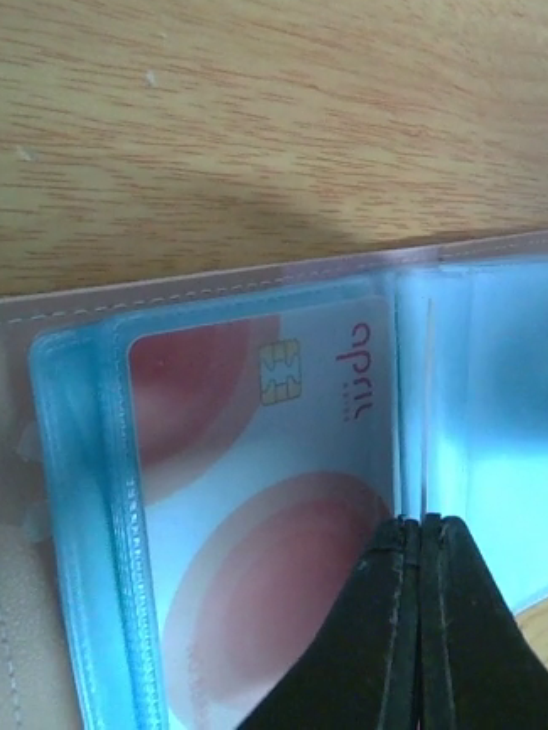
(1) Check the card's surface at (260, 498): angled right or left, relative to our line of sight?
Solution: Right.
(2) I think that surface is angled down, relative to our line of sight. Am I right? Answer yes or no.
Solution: Yes.
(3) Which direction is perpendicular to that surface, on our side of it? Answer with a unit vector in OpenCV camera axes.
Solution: [0.52, 0.18, -0.84]
